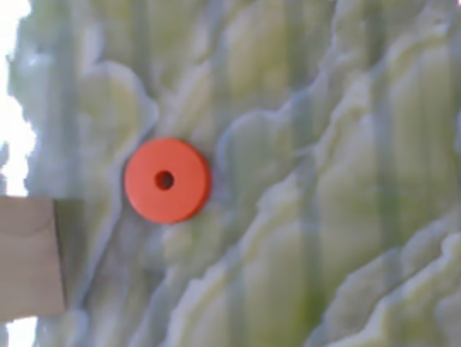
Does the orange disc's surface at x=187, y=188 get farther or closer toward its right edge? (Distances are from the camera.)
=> Closer.
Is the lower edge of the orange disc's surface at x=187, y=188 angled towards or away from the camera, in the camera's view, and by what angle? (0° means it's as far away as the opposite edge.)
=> 5 deg towards the camera.
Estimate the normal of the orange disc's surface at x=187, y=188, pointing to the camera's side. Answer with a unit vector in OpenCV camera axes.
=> (-0.43, -0.10, -0.90)
